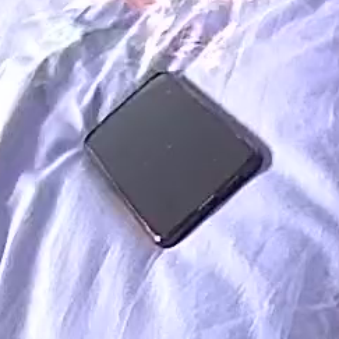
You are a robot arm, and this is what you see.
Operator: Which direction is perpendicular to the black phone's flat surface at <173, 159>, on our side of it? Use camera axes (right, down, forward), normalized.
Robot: x=-0.52, y=-0.64, z=-0.57
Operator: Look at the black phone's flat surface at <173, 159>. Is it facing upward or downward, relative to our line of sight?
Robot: up
